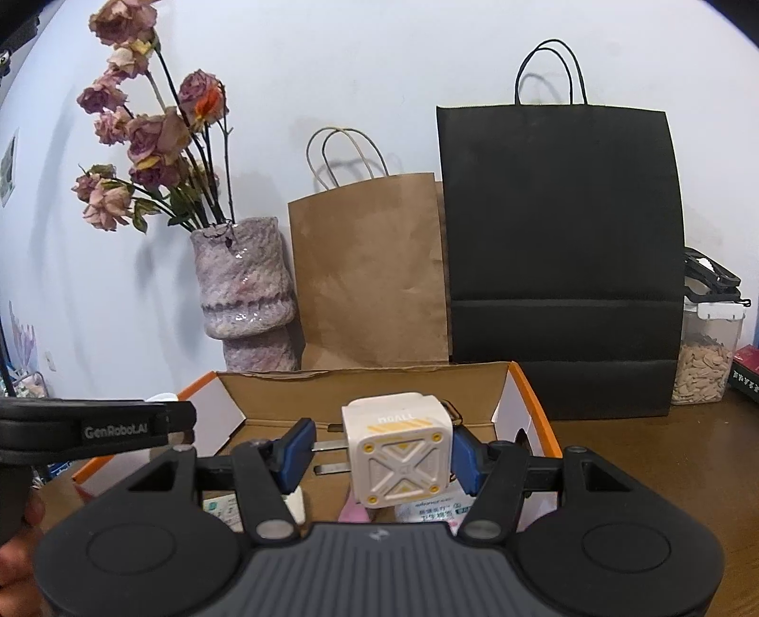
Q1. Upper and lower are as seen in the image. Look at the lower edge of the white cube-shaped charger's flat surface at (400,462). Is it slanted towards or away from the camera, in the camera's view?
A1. away from the camera

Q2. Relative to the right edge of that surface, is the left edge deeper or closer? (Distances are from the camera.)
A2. closer

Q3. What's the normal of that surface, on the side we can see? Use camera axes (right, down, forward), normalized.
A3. [0.11, 0.10, -0.99]

